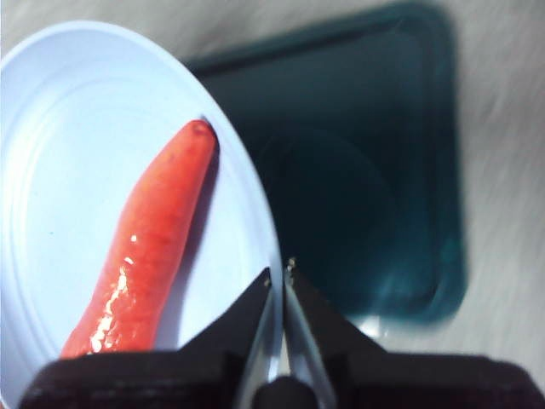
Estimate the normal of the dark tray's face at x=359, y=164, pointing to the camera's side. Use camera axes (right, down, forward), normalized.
[-0.41, 0.00, -0.91]
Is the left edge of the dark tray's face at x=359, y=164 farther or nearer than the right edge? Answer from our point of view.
Farther.
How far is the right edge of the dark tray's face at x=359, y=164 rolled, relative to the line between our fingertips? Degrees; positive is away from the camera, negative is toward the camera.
-24
